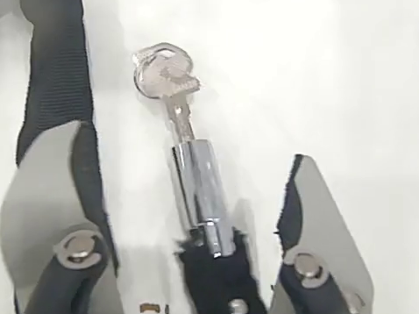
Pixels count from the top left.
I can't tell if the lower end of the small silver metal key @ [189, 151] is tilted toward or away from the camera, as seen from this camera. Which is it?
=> toward the camera
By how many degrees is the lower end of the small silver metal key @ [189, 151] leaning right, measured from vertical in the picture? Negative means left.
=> 15
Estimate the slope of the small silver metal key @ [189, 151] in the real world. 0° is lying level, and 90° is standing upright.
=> 6 degrees
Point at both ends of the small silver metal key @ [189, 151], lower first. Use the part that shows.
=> [217, 258] and [161, 43]
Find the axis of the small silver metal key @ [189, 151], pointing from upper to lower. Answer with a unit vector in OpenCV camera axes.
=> x=0.25, y=0.90, z=-0.37
